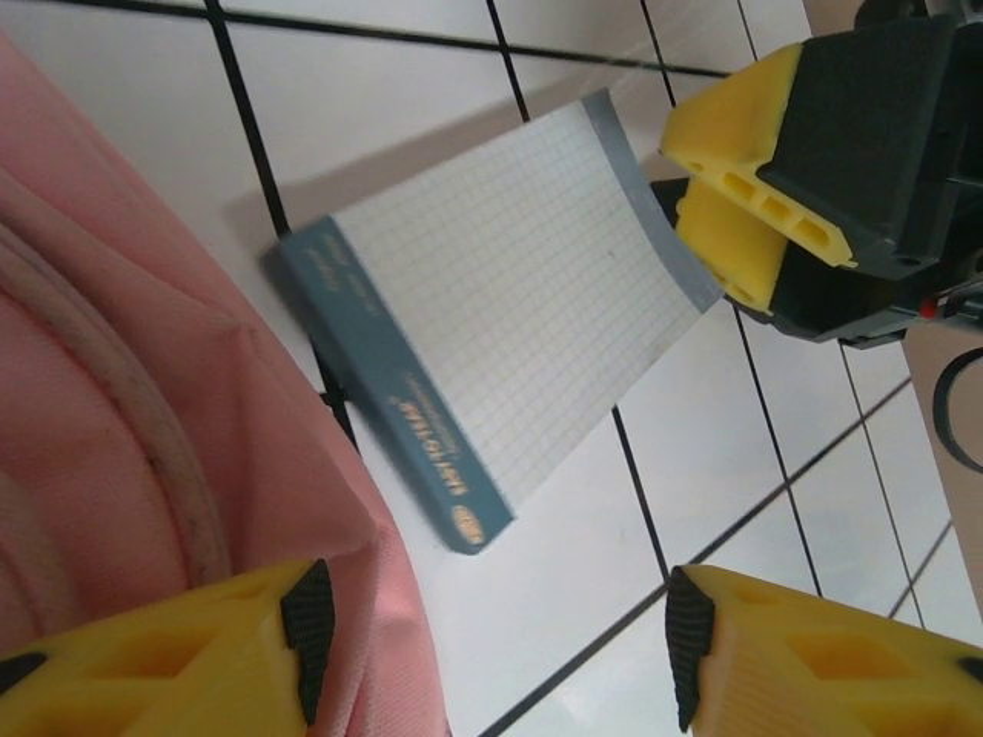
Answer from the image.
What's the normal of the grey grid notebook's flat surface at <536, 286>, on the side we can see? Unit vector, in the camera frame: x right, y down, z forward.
[0.58, -0.13, -0.80]
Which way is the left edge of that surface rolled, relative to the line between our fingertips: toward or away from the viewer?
Toward the viewer.
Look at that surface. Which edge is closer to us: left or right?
The left edge.
